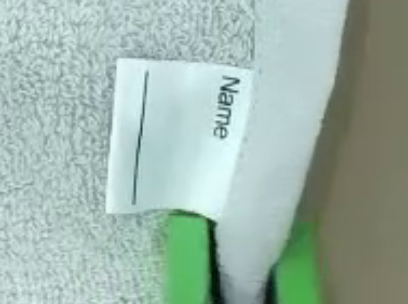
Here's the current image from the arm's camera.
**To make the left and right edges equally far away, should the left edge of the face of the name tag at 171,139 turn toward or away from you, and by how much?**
turn it toward me by 10 deg

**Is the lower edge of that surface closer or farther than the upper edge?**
farther

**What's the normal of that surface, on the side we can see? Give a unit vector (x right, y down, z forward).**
x=-0.13, y=0.28, z=-0.95

